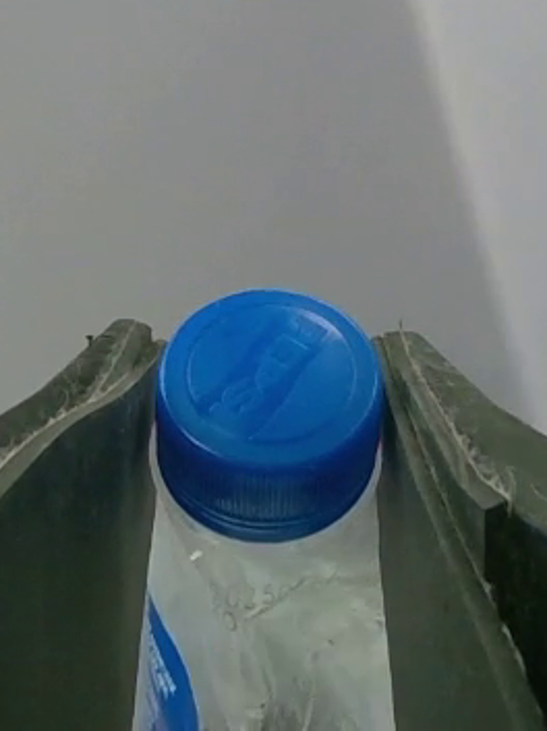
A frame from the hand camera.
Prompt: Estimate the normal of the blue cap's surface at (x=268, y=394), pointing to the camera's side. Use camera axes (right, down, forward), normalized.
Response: x=0.00, y=-0.53, z=-0.85

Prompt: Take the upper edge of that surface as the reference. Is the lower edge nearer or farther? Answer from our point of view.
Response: nearer

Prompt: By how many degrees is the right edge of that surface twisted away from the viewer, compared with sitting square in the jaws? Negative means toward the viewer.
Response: 0

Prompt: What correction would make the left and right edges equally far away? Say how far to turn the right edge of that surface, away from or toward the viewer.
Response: turn it 1 deg away from the viewer

